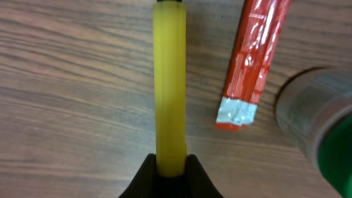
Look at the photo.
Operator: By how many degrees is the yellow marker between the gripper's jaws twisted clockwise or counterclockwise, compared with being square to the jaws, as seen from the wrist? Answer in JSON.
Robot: {"direction": "CCW", "degrees": 1}
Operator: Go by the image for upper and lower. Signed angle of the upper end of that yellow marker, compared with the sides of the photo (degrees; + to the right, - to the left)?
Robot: -1
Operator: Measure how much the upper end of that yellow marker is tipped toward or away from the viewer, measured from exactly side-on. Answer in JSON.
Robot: {"direction": "toward", "degrees": 11}
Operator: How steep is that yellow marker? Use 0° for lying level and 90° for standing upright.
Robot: 13 deg
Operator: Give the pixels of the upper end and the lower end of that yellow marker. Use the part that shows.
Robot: (x=168, y=0) and (x=171, y=176)
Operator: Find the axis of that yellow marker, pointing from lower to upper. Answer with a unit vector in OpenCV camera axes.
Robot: [-0.01, -0.98, -0.20]
